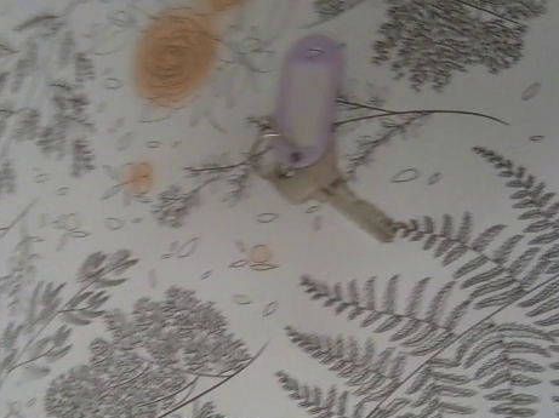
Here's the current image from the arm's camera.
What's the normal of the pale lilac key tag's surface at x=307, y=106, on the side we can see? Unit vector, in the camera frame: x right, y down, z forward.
(-0.28, -0.15, -0.95)
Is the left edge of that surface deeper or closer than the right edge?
deeper
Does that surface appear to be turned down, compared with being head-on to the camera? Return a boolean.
false
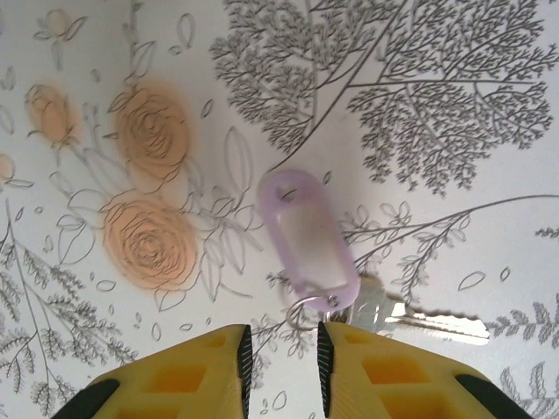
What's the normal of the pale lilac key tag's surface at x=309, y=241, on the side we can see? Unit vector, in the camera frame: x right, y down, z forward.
(-0.23, 0.33, -0.91)
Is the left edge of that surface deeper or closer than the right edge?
deeper
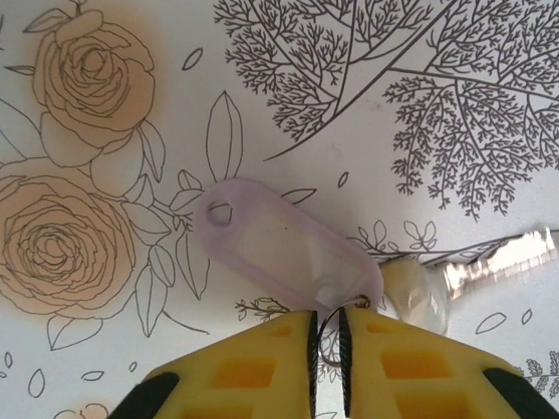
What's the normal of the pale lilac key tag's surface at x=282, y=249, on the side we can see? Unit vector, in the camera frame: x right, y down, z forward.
(-0.10, 0.30, -0.95)
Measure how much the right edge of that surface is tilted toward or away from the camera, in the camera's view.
toward by 6°
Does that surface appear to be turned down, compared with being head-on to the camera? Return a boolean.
true
